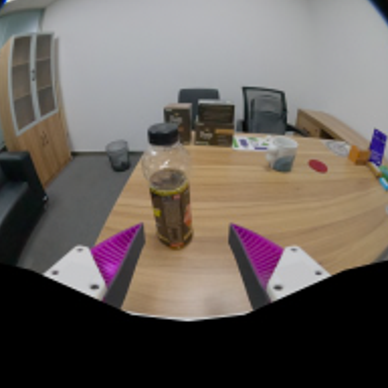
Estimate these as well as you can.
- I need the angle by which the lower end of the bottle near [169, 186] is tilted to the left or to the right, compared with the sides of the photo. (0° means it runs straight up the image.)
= to the right by 6 degrees
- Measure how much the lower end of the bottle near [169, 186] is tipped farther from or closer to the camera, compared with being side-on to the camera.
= farther from the camera by 41 degrees
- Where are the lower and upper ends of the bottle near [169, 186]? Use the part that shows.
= [177, 248] and [164, 123]
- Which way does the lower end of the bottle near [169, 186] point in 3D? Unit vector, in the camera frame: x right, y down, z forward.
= [0.01, 0.78, 0.63]
